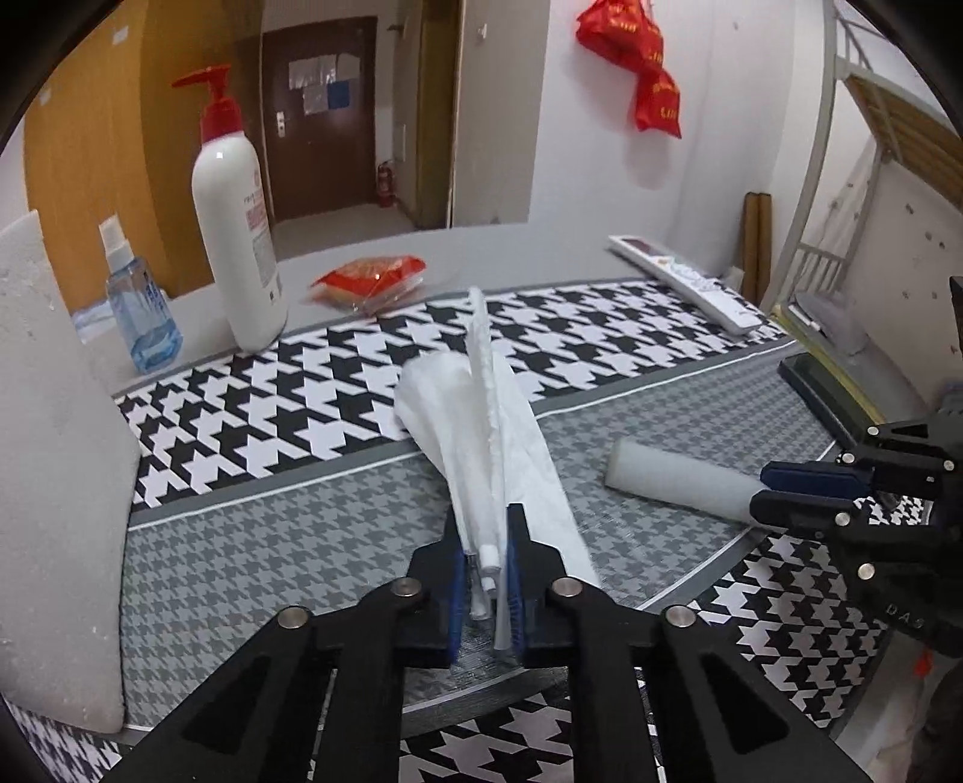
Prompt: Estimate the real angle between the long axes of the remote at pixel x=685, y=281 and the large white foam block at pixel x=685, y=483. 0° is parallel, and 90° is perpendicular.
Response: 40°.

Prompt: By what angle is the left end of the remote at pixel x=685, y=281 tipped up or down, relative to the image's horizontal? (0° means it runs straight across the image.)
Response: 33° up.

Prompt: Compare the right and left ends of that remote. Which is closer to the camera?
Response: Right.

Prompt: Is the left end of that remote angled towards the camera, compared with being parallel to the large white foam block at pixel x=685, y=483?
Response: No.

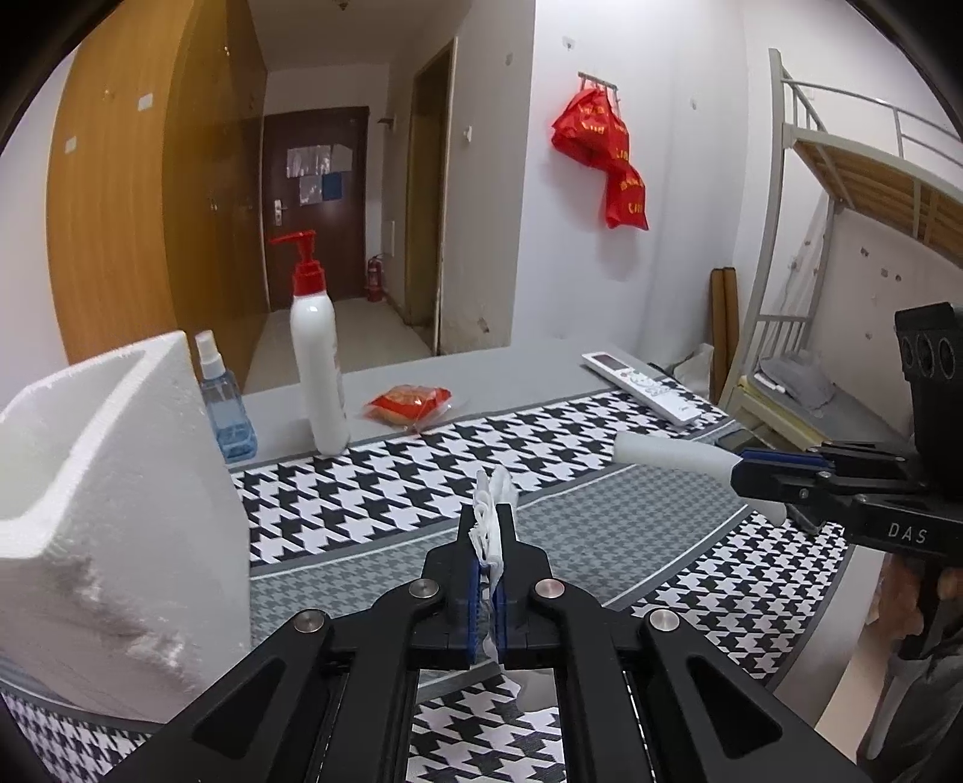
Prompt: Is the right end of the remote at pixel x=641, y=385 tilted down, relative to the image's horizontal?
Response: Yes.

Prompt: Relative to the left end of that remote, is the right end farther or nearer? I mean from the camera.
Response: Nearer.

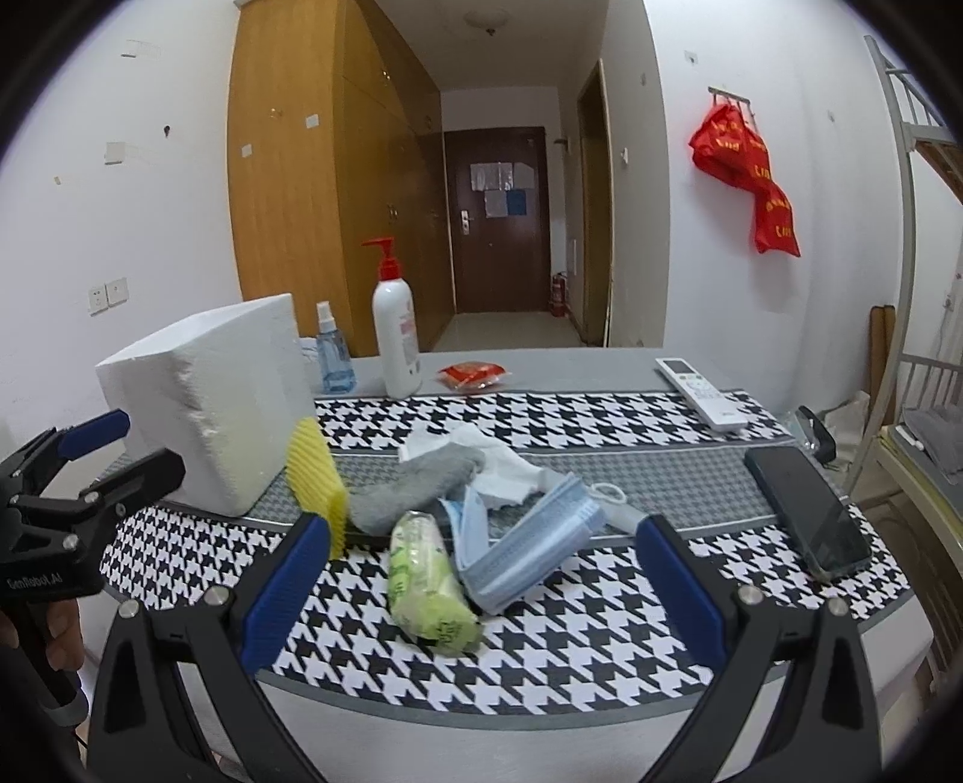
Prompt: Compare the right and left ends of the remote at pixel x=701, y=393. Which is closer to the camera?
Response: Right.

